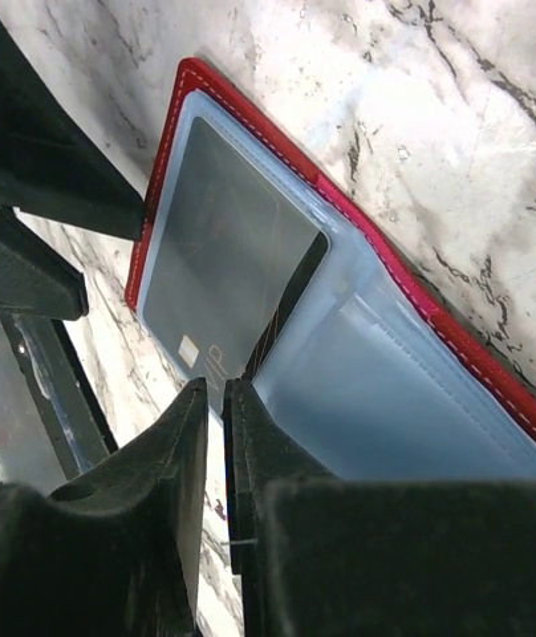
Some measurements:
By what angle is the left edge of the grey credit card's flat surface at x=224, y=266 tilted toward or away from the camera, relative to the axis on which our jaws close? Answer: 48° away.
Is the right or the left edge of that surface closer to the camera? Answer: Right.
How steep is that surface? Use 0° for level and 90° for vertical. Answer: 3°.
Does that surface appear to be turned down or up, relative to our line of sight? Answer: Down.
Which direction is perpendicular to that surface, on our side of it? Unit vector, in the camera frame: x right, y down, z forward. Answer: [-0.72, 0.30, -0.63]
